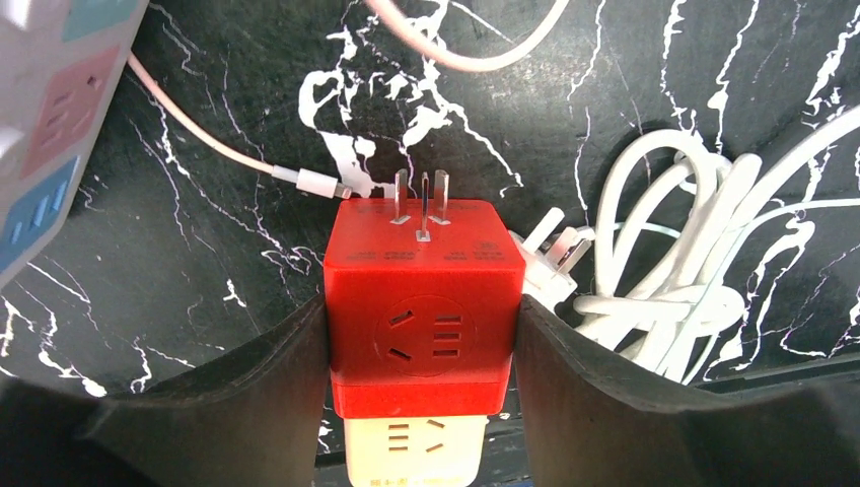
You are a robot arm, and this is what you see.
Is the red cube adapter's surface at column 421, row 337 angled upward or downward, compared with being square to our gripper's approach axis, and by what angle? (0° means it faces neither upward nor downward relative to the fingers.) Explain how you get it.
Normal (right, down, forward): x=0.08, y=0.44, z=-0.90
Fingers: x=-0.01, y=-0.76, z=0.65
Result: Up by 23 degrees
